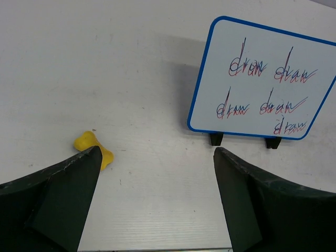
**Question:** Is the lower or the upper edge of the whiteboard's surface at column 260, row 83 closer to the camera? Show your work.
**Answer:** Normal (right, down, forward): [0.20, 0.43, -0.88]
Result: upper

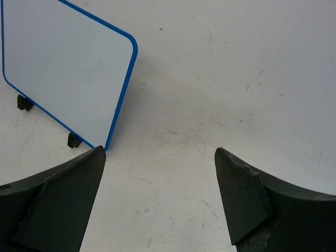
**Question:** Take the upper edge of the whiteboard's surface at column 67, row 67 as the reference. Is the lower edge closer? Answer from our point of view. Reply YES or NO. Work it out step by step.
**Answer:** Normal (right, down, forward): [-0.44, 0.30, -0.85]
Result: NO

